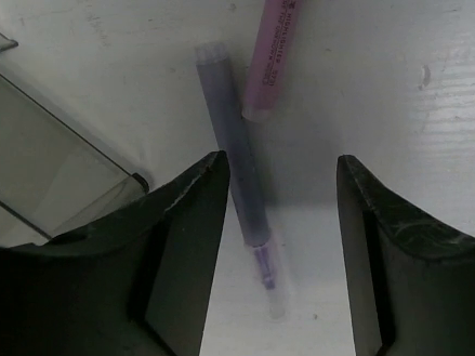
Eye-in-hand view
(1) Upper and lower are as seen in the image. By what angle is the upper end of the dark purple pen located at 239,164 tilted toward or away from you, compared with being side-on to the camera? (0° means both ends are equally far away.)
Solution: 25 degrees toward
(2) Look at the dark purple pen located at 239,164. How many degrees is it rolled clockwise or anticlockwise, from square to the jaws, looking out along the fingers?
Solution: 12 degrees anticlockwise
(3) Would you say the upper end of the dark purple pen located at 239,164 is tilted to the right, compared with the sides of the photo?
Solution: no
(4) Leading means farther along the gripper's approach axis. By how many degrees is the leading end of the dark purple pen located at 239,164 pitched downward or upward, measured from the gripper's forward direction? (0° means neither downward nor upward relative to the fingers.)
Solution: 58 degrees up
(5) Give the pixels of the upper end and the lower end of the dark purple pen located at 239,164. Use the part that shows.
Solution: 209,43 and 271,290
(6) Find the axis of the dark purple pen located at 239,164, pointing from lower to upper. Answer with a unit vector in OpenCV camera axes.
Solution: (-0.23, -0.88, -0.42)
